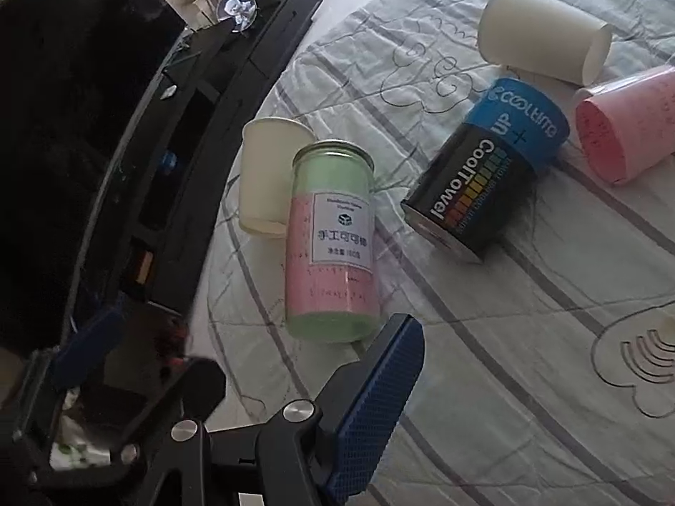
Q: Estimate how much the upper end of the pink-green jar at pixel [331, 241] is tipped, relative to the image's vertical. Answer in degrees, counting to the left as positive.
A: -1
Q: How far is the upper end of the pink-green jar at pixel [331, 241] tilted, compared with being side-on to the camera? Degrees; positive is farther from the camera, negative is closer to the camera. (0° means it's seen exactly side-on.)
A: 28
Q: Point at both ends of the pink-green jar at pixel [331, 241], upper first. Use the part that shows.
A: [337, 139] and [332, 343]
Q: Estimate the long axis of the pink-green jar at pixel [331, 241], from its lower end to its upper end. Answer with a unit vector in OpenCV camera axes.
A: x=0.02, y=-0.91, z=0.42
